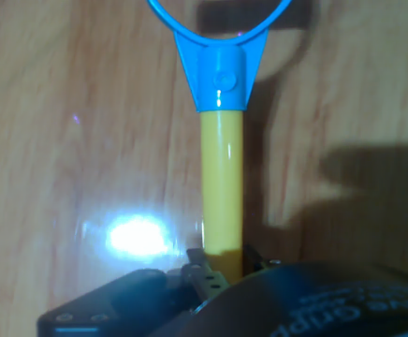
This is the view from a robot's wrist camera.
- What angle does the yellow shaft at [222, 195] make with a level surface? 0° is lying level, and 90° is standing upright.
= 6 deg.
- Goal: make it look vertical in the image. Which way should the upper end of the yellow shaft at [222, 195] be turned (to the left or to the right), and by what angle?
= Turn it to the right by 2 deg.
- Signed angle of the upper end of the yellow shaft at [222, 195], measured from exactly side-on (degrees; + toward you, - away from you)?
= 5
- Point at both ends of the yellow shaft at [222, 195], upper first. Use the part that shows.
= [219, 111] and [224, 283]
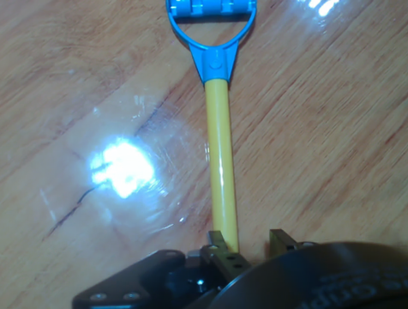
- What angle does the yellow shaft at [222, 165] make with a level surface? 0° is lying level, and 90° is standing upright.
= 2 deg.
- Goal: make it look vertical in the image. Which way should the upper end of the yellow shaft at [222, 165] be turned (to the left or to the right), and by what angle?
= Turn it to the right by 4 deg.
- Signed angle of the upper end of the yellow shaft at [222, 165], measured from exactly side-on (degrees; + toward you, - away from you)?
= -4
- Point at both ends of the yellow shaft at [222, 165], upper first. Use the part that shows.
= [216, 79] and [228, 252]
